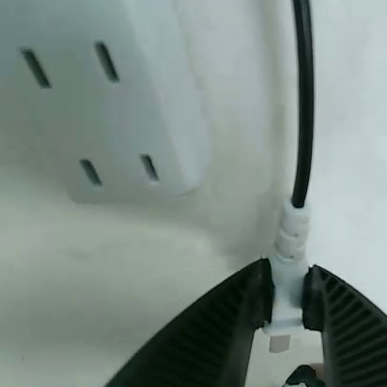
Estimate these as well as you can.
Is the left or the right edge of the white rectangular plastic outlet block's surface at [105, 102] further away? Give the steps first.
Normal (right, down, forward): (-0.17, 0.64, -0.75)
Result: The left edge
